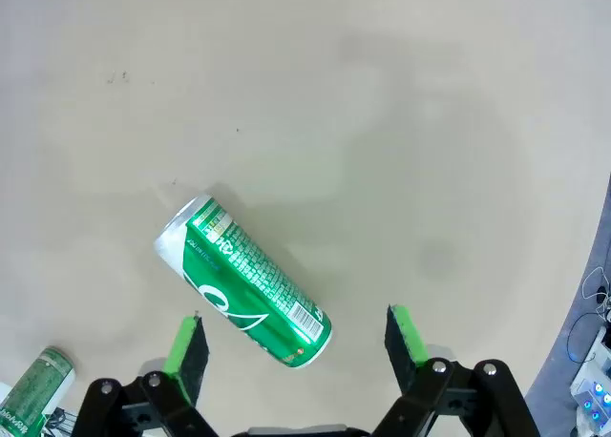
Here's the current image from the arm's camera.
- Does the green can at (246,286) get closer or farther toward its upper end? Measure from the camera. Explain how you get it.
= Ends: upper (177,213); lower (318,355)
Axis, lower to upper (right, down, forward): (-0.63, -0.74, -0.25)
Result: Closer.
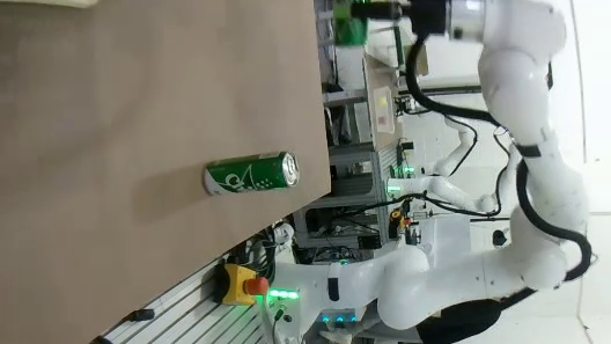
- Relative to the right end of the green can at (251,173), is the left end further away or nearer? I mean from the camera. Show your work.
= Ends: left (203,180); right (298,168)
Axis, right to left (right, down, forward): (-0.93, 0.09, 0.36)
Result: Further away.
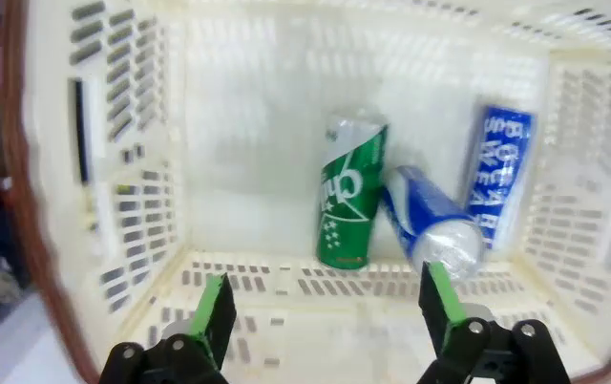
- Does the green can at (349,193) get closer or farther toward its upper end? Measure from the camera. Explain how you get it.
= Ends: upper (360,118); lower (337,268)
Axis, lower to upper (right, down, forward): (0.09, -0.92, -0.39)
Result: Closer.
